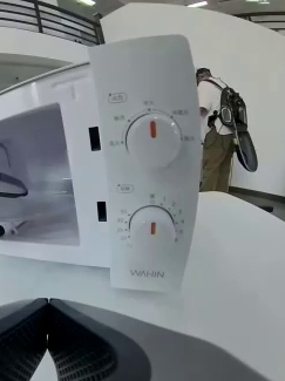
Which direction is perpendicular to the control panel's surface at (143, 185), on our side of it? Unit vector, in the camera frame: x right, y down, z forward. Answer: [0.05, 0.29, -0.96]
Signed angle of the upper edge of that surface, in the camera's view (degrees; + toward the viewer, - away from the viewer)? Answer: 16
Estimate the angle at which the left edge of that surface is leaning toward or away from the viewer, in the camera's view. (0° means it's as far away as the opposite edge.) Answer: toward the viewer by 3°
